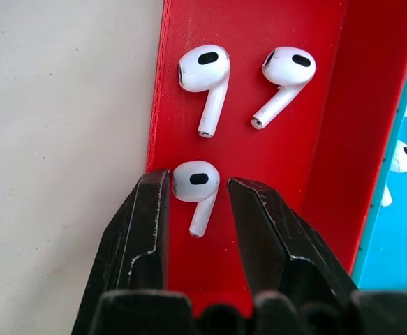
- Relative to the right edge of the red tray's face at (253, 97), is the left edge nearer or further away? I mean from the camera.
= Nearer
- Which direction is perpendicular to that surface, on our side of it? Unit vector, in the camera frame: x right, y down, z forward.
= (0.27, 0.19, -0.94)
